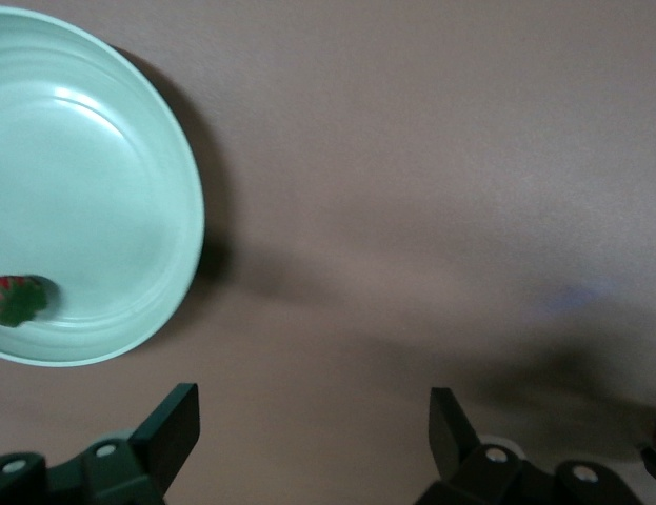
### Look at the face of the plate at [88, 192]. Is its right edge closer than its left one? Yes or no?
yes

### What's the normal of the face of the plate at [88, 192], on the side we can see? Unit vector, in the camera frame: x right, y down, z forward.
(-0.08, 0.22, -0.97)

